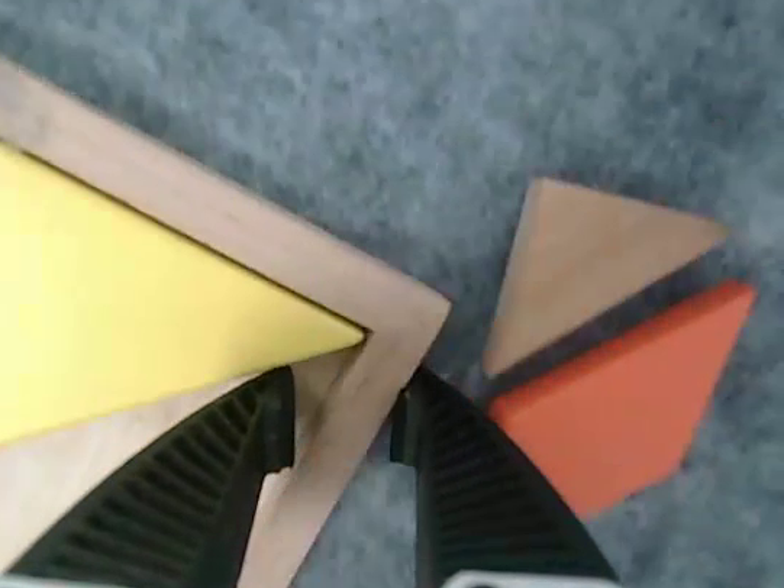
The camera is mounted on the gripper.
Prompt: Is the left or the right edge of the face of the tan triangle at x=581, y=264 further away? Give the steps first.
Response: Normal (right, down, forward): x=0.11, y=0.26, z=-0.96
Result: The right edge.

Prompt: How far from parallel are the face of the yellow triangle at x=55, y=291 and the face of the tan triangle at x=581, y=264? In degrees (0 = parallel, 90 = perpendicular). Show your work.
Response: Normal (right, down, forward): x=0.13, y=0.30, z=-0.94
Other normal: x=0.11, y=0.26, z=-0.96
Result: 3 deg.

